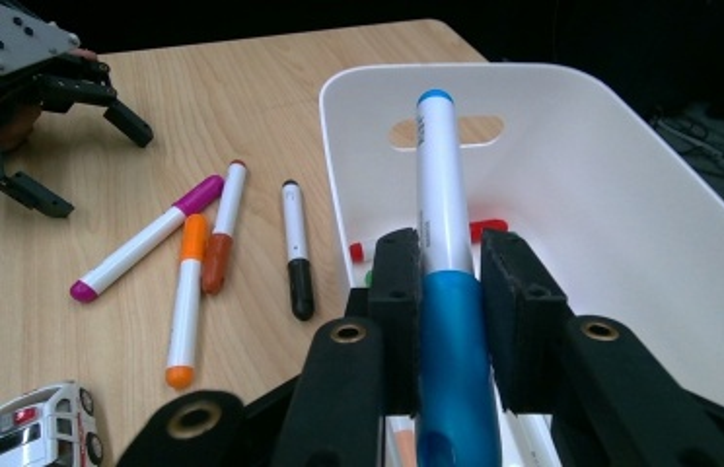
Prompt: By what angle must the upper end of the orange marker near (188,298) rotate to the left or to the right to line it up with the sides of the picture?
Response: turn it 7 deg to the left

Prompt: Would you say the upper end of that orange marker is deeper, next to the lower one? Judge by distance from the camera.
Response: yes

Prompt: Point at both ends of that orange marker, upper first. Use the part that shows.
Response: (198,214) and (177,388)

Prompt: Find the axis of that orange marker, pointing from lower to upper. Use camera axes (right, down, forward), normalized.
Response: [-0.14, -0.78, 0.61]

